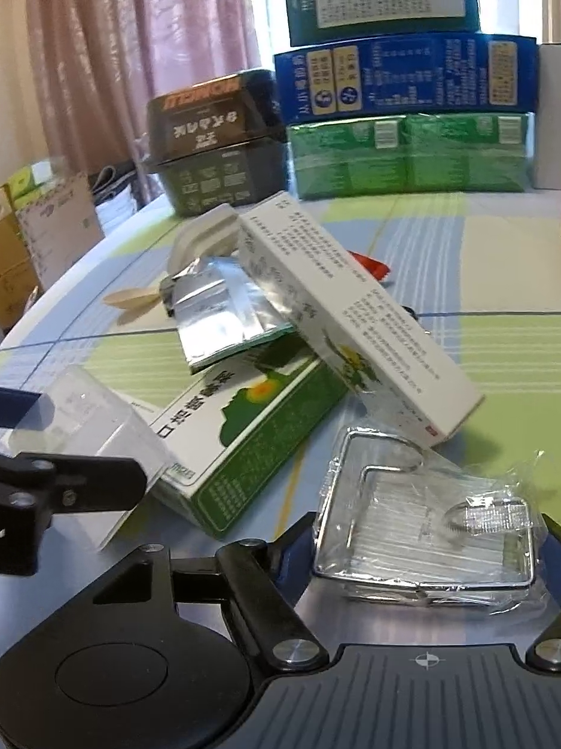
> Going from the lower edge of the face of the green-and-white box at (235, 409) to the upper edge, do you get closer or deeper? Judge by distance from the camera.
Deeper.
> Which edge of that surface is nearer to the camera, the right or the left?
The right edge.
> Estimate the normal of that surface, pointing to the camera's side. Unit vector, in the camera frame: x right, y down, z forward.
(-0.24, -0.78, -0.58)
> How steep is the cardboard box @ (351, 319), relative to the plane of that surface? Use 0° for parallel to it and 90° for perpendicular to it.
38 degrees.
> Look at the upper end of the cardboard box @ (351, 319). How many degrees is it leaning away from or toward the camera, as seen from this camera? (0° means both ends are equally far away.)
12 degrees away from the camera.
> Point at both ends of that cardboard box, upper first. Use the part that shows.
(250, 207) and (453, 433)
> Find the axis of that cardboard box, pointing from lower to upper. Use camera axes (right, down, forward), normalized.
(-0.65, -0.74, 0.20)
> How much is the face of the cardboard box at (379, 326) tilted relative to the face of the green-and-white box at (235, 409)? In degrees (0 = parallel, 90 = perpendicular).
37 degrees.
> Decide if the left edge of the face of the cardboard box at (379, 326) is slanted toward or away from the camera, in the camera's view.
Toward the camera.
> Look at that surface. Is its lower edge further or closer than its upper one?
Closer.
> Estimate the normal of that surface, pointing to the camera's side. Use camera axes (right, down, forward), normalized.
(0.07, -0.35, -0.93)
